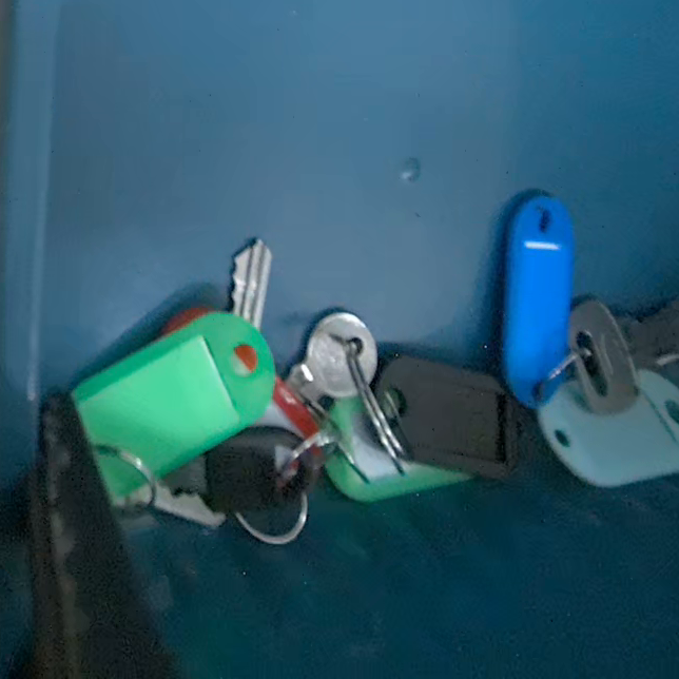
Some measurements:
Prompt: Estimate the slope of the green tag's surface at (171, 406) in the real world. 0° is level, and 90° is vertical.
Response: 12 degrees

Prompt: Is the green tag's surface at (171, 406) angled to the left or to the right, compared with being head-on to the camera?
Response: Right

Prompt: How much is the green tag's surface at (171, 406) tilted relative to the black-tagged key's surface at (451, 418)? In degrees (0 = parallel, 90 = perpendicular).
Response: 11 degrees

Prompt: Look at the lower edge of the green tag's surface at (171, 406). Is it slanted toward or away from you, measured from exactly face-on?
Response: Away

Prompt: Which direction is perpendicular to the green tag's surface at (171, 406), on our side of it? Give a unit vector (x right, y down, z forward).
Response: (0.46, 0.32, -0.83)

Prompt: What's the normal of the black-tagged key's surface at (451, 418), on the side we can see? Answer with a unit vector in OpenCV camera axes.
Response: (0.60, 0.18, -0.78)

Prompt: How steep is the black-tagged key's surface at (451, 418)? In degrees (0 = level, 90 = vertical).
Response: 6 degrees

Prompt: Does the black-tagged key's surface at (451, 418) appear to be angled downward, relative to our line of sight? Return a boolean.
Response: True

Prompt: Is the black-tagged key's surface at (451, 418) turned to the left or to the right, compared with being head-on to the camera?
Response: Right

